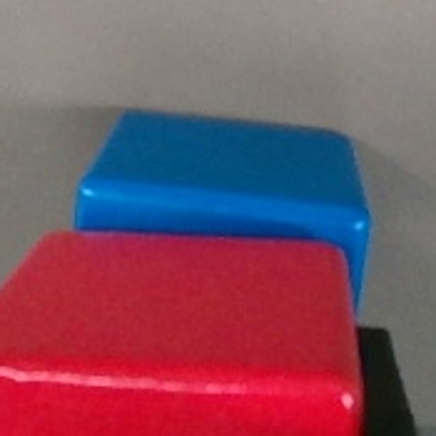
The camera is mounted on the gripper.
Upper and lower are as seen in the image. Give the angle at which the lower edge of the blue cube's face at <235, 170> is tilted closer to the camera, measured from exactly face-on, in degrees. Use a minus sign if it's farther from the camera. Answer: 68
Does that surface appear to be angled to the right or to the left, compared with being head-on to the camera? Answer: To the right.
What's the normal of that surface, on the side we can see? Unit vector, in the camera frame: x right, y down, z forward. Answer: (0.08, -0.90, -0.43)
